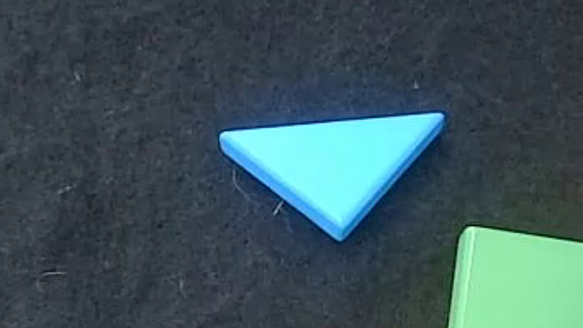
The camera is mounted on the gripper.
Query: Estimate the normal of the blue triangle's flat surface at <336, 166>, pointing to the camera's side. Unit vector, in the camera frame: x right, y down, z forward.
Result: x=-0.07, y=-0.45, z=-0.89
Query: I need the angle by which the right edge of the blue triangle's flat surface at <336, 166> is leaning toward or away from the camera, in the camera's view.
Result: 1° toward.
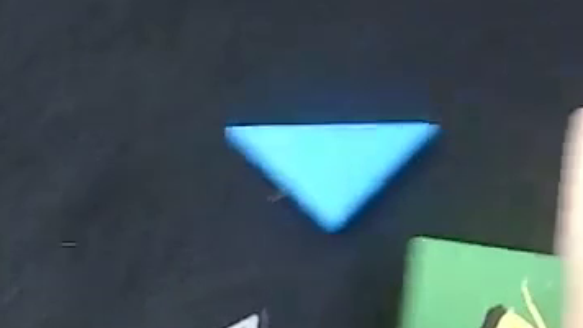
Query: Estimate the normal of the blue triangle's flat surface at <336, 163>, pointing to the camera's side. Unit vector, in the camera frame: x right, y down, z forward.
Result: x=-0.05, y=-0.29, z=-0.95
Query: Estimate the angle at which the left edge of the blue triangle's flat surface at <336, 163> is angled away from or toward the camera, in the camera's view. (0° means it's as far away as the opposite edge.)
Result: 0°.
